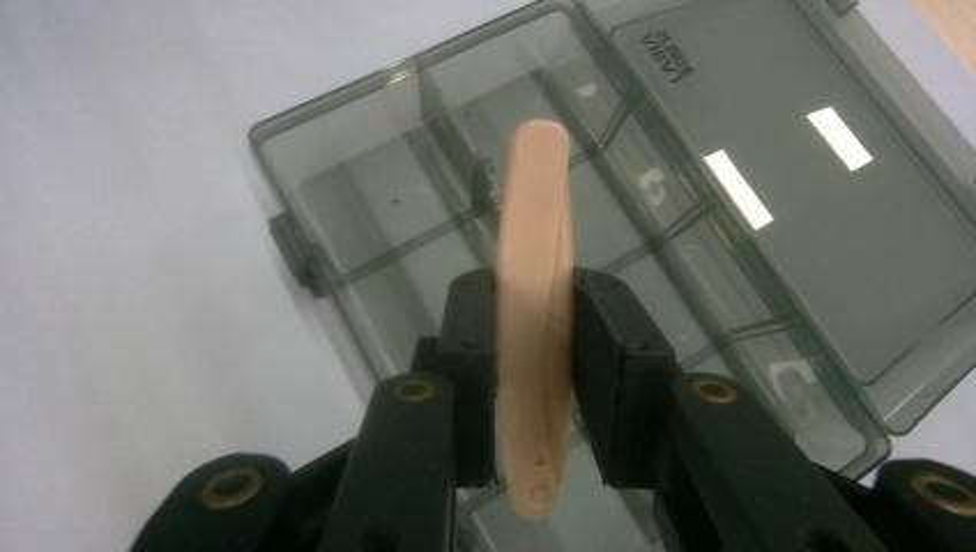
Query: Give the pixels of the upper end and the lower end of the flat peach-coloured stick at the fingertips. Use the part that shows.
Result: column 538, row 120 and column 534, row 518
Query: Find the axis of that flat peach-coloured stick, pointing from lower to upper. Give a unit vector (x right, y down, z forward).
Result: (-0.01, -0.98, -0.18)
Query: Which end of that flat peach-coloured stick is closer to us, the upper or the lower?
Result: upper
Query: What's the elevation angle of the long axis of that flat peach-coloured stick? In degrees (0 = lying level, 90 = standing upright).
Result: 24 degrees
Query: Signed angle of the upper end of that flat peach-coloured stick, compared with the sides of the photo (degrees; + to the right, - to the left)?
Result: 1
